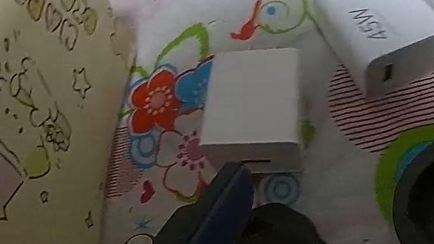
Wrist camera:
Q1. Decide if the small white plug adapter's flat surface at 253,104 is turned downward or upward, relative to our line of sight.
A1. Up

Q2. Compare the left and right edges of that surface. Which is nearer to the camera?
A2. Right

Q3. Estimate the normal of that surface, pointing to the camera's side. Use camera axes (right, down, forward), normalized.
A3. x=-0.30, y=-0.53, z=-0.80

